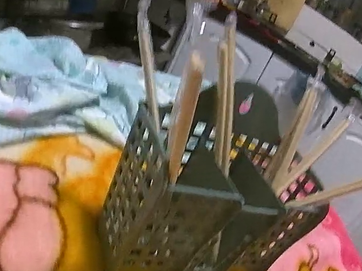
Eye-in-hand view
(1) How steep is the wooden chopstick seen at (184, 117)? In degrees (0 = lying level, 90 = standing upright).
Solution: 67 deg
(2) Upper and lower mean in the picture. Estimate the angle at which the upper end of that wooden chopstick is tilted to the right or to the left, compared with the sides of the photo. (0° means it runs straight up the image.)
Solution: to the right by 13 deg
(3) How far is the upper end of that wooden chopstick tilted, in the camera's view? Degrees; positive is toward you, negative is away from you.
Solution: 44
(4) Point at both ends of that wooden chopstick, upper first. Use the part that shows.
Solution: (198, 52) and (169, 182)
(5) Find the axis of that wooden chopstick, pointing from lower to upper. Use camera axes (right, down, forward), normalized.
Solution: [0.17, -0.69, -0.71]
